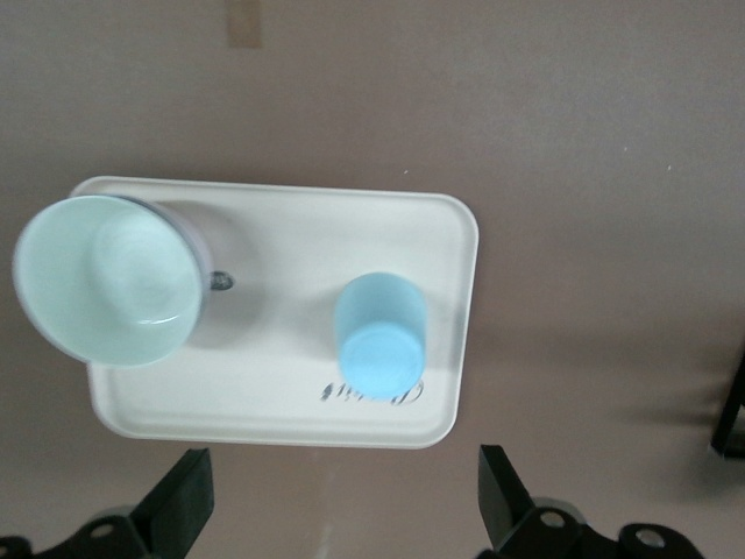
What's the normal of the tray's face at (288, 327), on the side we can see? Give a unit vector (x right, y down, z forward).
(0.01, 0.29, -0.96)
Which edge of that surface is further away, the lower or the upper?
Lower.
